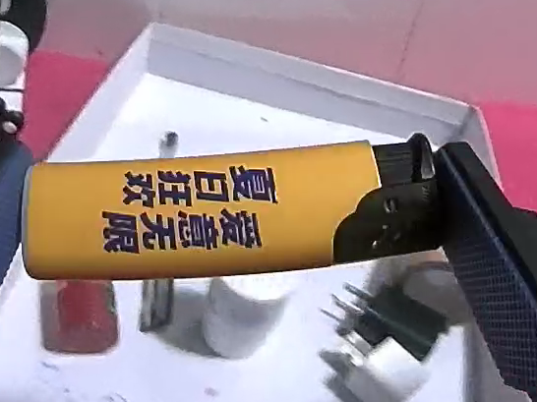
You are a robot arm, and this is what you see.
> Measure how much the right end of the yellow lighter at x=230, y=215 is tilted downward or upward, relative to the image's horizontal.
5° up.
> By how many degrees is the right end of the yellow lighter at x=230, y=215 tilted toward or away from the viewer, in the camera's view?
2° away.
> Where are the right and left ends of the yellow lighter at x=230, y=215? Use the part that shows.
x=436, y=187 and x=22, y=226
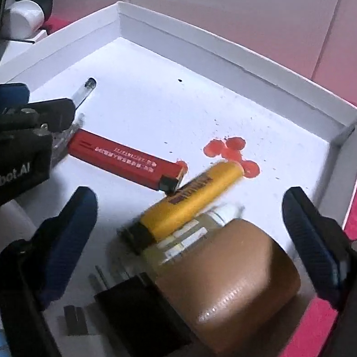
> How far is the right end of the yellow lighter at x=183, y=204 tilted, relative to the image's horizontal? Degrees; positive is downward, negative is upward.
-37
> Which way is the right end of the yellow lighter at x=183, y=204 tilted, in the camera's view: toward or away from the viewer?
Away.
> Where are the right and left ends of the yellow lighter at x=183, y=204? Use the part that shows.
x=237, y=162 and x=127, y=244
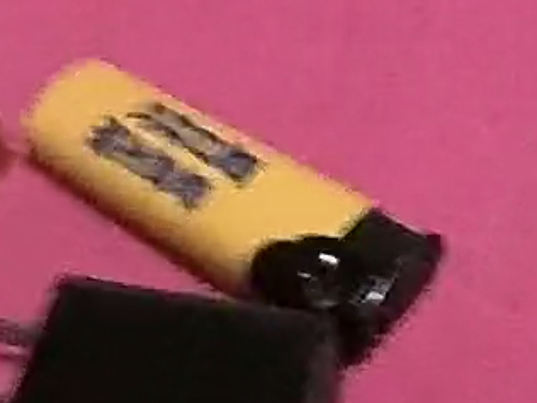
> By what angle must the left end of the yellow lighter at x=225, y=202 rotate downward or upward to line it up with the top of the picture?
Turn it 30° down.
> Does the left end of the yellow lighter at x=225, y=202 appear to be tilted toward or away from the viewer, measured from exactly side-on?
Away.
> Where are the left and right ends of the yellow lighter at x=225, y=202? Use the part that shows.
x=38, y=93 and x=414, y=307
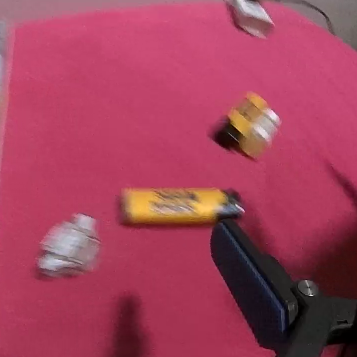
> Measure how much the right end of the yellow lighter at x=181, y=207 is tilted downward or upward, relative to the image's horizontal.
1° up.
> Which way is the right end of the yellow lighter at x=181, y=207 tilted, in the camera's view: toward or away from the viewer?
Away.
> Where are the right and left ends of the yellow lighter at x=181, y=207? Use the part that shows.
x=243, y=205 and x=119, y=208
